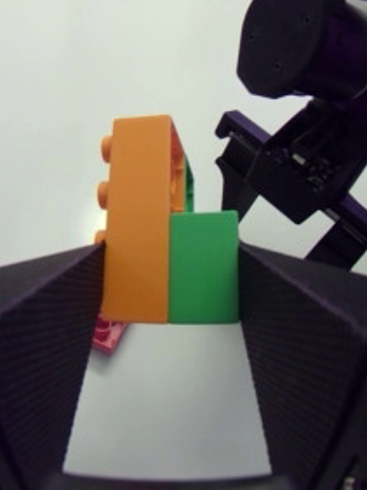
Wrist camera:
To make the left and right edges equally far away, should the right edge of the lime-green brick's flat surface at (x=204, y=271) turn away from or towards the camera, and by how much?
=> Turn it 7 degrees away from the camera
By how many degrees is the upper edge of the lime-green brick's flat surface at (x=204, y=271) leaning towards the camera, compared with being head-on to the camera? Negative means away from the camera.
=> -4
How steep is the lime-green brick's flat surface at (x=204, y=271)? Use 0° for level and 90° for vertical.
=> 31 degrees
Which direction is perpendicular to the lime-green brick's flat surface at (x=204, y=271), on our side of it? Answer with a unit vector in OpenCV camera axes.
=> [-0.16, -0.13, -0.98]
